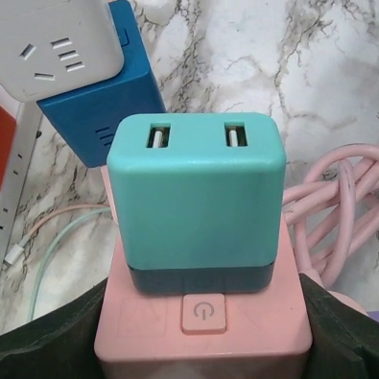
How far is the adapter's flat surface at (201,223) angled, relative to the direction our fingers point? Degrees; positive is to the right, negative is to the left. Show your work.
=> Normal (right, down, forward): [-0.04, 0.57, -0.82]
Fingers: [0.07, -0.69, 0.72]
Result: 2
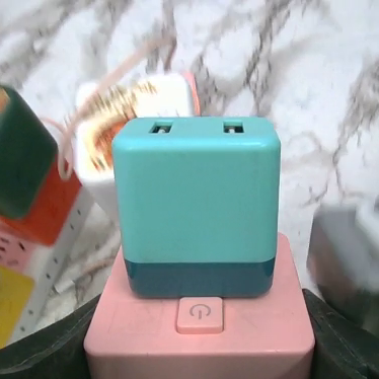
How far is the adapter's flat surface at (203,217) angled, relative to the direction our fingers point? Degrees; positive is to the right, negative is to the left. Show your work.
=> Normal (right, down, forward): [-0.06, 0.37, -0.93]
Fingers: [0.07, -0.67, 0.74]
Result: 1
